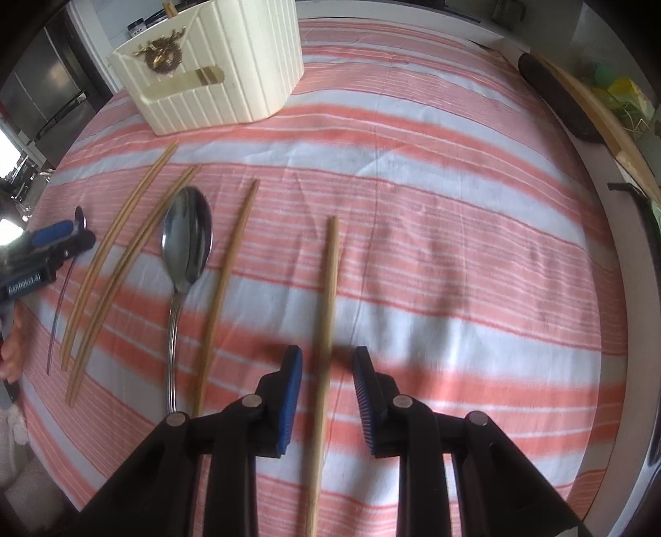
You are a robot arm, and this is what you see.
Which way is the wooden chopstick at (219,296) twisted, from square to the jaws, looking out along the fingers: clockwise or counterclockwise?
clockwise

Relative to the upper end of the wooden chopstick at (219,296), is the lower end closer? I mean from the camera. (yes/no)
yes

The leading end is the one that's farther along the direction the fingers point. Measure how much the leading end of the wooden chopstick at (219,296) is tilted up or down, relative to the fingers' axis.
57 deg up

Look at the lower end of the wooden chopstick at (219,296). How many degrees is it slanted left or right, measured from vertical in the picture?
14 deg left

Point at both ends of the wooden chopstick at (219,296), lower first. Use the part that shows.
(196,417) and (258,179)

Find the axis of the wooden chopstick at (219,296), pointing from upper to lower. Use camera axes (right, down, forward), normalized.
(-0.15, 0.92, -0.37)

